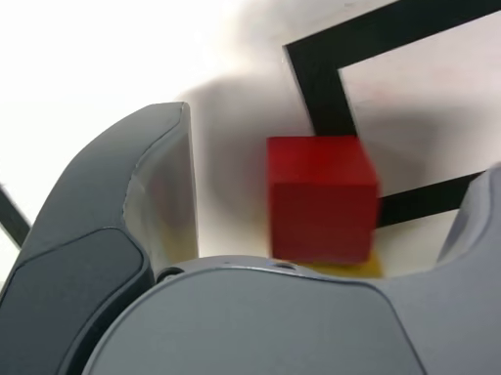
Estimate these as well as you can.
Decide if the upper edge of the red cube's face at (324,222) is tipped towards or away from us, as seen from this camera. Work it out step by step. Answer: Normal (right, down, forward): [-0.03, 0.53, -0.85]
Result: Towards us.
